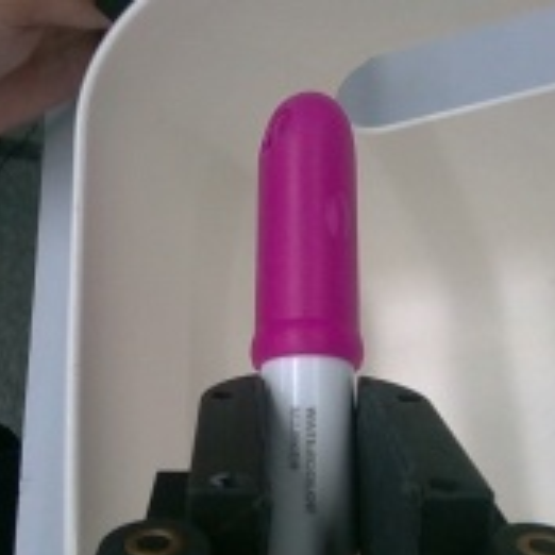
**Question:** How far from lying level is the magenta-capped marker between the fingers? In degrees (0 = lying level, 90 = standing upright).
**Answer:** 3 degrees.

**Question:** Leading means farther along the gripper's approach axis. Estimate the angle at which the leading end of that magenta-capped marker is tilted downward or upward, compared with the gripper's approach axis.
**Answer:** 56 degrees up.

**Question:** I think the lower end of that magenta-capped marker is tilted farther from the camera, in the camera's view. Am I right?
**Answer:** No.

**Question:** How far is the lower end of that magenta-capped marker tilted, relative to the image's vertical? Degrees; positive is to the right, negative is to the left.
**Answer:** 1

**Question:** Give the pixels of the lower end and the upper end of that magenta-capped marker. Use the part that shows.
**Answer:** (310, 365) and (306, 93)

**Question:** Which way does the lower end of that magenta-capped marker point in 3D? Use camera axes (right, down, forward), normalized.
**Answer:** (0.00, 0.91, -0.42)

